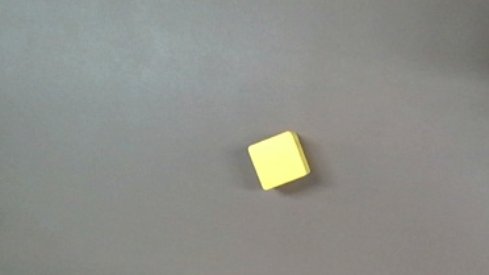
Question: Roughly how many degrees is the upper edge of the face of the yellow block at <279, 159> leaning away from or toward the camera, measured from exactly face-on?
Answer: 0°

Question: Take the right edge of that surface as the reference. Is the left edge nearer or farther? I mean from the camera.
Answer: farther

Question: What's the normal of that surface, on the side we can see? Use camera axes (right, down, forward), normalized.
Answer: (-0.24, -0.04, -0.97)

